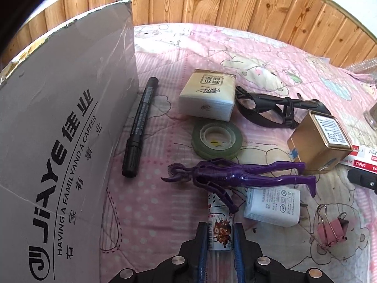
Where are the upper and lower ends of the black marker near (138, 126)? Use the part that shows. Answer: (154, 77) and (128, 177)
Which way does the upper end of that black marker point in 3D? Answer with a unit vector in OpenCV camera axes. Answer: (0.02, -0.82, 0.57)
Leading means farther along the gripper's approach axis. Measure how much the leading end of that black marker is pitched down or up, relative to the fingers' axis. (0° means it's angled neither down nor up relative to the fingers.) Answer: up by 54 degrees
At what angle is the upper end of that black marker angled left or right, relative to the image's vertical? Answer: right by 14 degrees
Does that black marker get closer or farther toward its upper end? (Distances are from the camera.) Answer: farther
